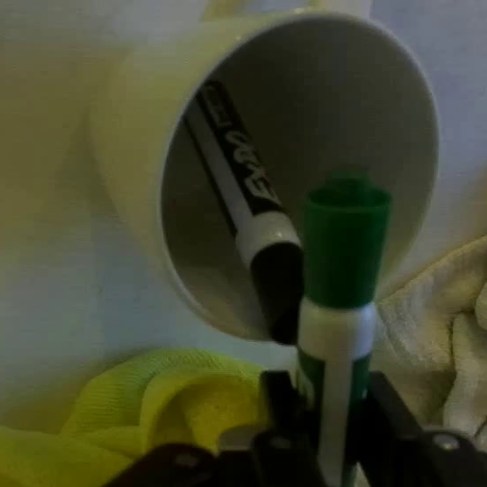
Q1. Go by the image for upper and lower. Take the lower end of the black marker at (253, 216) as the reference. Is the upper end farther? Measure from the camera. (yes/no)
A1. yes

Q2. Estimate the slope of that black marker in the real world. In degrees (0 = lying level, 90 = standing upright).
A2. 59 deg

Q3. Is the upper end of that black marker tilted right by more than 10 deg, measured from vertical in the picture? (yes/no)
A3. no

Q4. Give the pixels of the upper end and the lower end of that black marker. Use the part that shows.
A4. (201, 85) and (303, 340)

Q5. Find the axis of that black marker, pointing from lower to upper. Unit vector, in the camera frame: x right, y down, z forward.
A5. x=-0.29, y=-0.75, z=0.60

